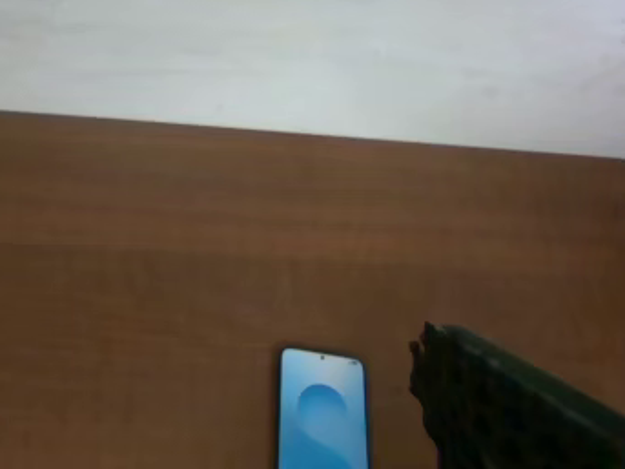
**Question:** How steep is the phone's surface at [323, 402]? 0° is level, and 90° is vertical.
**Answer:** 1 degree

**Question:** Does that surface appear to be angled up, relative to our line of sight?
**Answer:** yes

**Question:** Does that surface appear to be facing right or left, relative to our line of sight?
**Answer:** right

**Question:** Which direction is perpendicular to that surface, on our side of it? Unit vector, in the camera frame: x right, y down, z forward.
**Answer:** [0.31, -0.42, -0.85]

